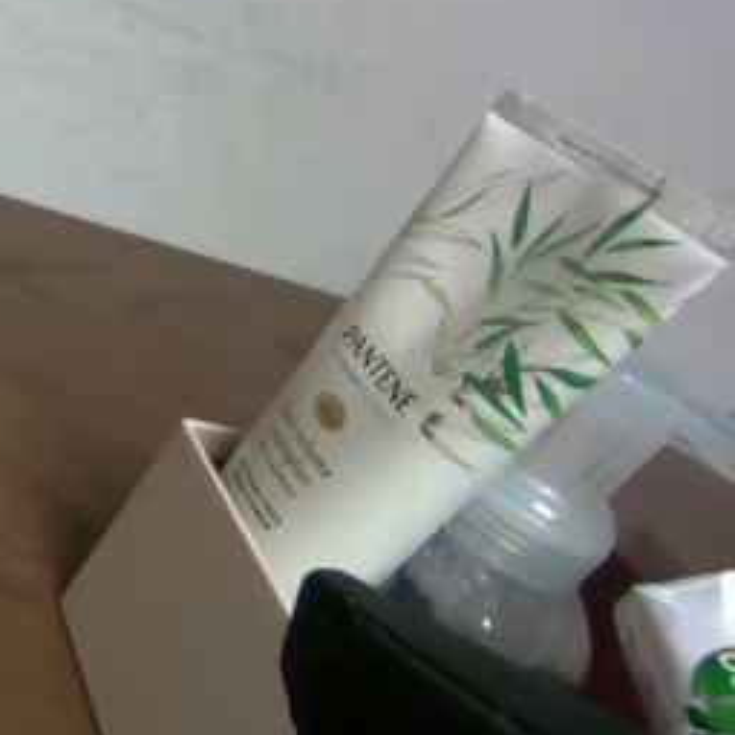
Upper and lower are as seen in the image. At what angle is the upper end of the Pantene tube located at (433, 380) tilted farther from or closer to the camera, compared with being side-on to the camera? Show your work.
Ends: upper (647, 158); lower (251, 568)
Axis, lower to upper (right, down, forward): [0.60, -0.75, -0.26]
Result: 14 deg closer
